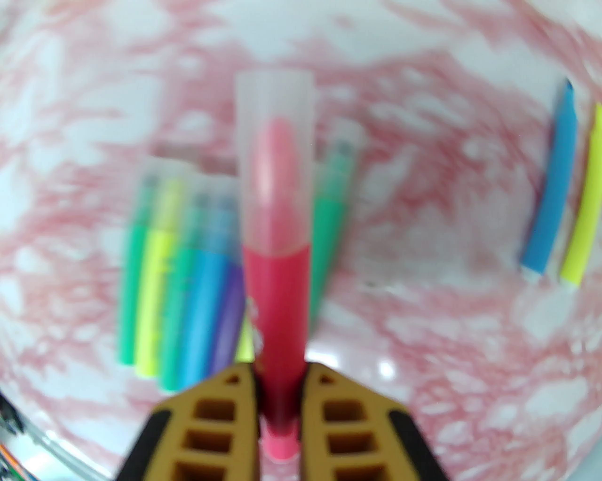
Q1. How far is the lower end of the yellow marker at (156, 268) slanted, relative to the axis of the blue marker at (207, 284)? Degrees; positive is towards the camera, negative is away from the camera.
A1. -1

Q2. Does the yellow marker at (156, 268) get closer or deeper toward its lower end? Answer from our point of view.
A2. Deeper.

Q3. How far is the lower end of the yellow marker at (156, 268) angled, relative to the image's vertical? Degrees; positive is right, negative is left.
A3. -10

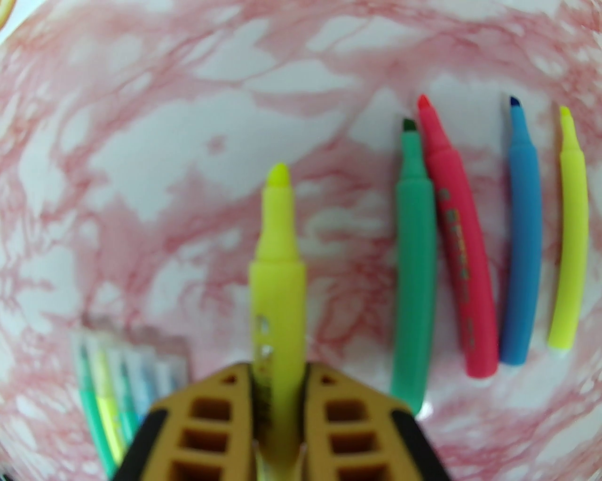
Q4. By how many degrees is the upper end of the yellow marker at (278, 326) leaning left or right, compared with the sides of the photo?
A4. 0°.

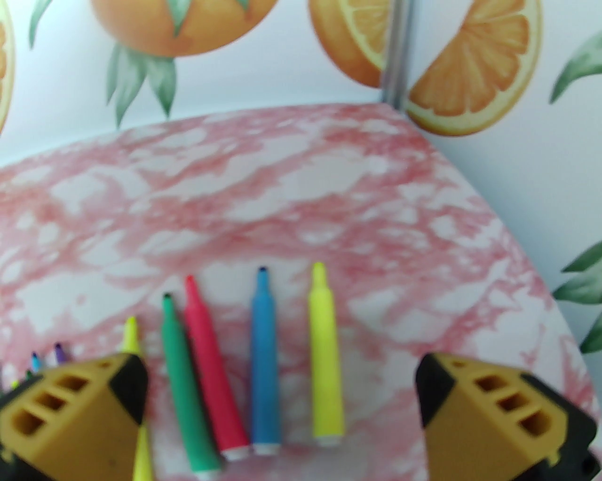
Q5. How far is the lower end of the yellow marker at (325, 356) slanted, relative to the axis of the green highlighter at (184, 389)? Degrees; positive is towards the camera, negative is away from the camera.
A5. 4

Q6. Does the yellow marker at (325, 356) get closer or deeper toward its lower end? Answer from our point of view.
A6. Closer.

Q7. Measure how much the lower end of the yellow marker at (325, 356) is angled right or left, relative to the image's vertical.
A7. Right by 4°.

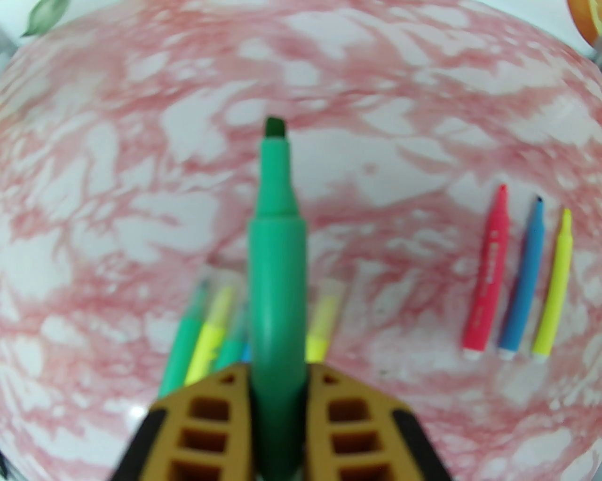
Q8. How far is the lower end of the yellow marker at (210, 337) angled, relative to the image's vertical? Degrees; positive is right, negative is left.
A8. -19

